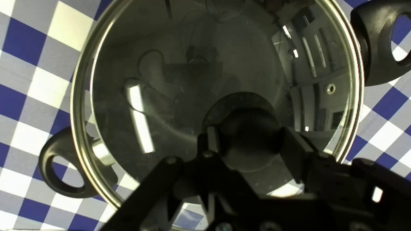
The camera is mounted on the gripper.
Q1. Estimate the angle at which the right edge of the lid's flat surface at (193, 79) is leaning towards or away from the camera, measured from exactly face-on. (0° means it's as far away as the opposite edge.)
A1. Away by 8 deg.

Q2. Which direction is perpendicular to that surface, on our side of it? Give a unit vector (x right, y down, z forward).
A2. x=0.18, y=0.26, z=-0.95

